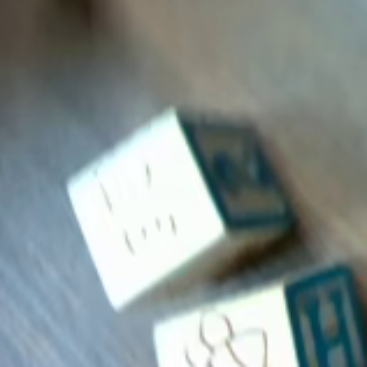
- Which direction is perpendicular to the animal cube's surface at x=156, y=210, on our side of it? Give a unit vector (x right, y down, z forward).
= (-0.57, 0.01, -0.82)
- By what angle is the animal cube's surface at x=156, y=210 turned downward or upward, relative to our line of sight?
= 3° down
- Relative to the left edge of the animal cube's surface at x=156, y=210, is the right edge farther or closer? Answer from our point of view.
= closer
